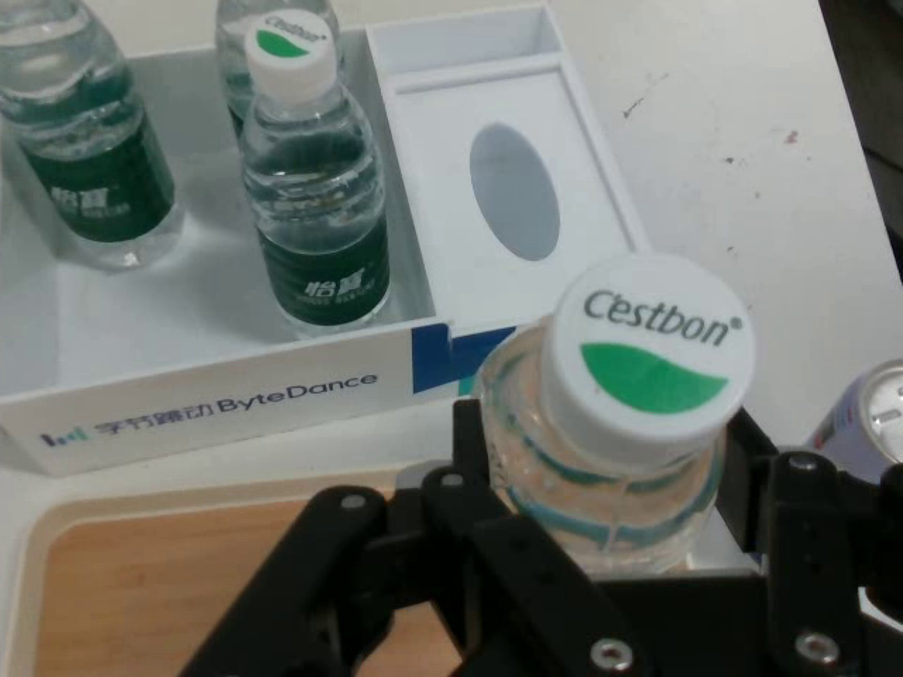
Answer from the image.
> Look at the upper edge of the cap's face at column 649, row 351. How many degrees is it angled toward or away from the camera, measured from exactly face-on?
28° away.
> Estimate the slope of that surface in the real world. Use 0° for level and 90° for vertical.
5°.
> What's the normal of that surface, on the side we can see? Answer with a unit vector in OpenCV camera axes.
(-0.02, -0.48, -0.88)
